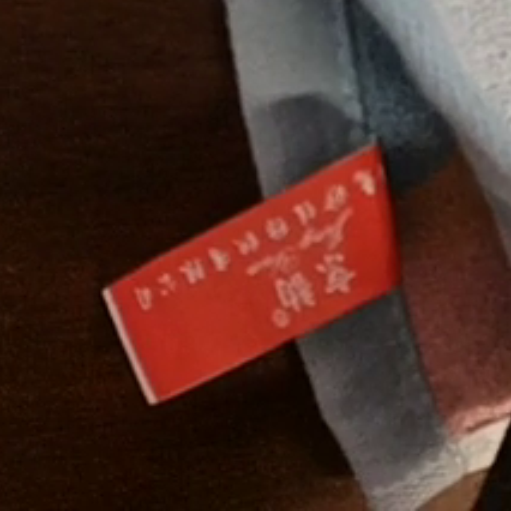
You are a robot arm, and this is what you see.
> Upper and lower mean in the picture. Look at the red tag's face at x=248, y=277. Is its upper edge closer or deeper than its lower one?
closer
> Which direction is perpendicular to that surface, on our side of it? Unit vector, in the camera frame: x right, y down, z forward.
(0.00, 0.39, -0.92)
